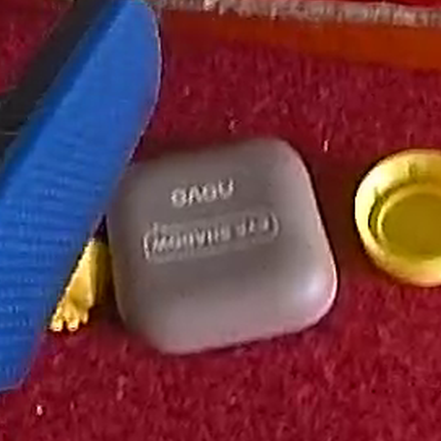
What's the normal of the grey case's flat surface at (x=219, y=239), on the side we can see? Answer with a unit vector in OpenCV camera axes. (-0.20, -0.50, -0.85)
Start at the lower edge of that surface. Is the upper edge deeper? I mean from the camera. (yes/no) yes
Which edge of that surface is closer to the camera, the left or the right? the right edge
